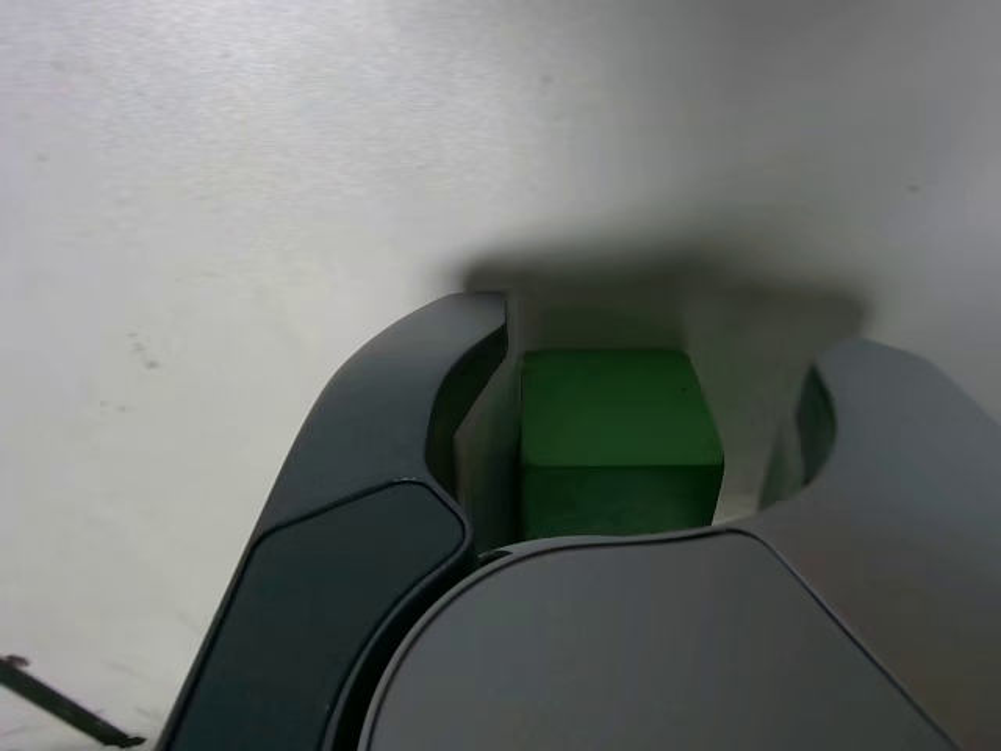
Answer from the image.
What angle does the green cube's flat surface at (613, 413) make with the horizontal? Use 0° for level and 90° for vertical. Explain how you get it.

Normal (right, down, forward): x=-0.04, y=-0.81, z=-0.59
Up: x=-0.05, y=0.62, z=-0.78
Result: 88 degrees

